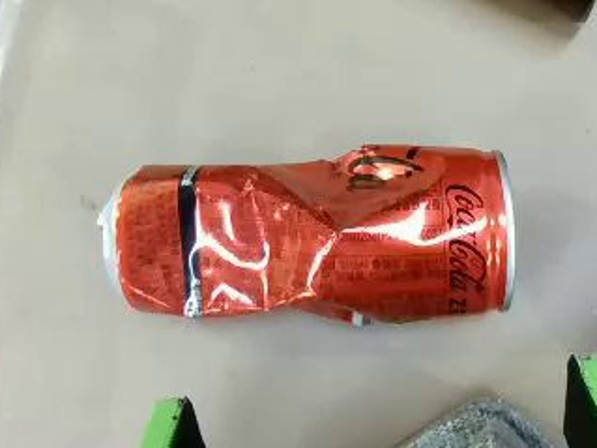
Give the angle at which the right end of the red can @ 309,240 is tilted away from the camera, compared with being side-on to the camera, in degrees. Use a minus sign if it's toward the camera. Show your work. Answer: Ends: right 513,233; left 104,245
Axis, left to right (right, down, forward): x=0.98, y=-0.03, z=-0.21
Result: -12
